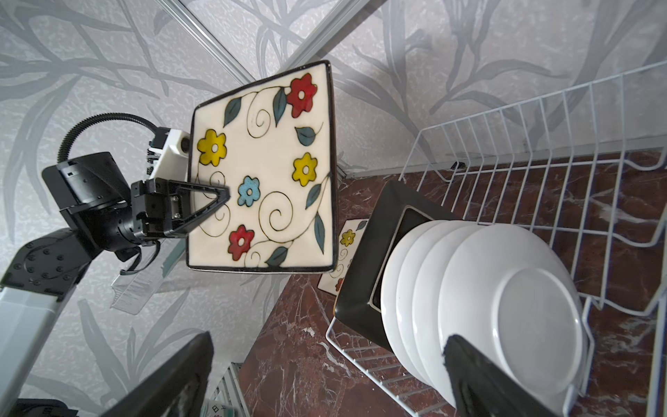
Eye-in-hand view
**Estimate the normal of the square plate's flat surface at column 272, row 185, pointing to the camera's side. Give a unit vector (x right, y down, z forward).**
(-0.37, -0.11, -0.92)

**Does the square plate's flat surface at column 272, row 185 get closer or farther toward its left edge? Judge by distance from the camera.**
Farther.

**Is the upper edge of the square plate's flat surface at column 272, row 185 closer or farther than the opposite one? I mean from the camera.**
Farther.

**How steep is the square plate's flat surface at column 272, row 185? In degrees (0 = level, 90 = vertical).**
40 degrees.

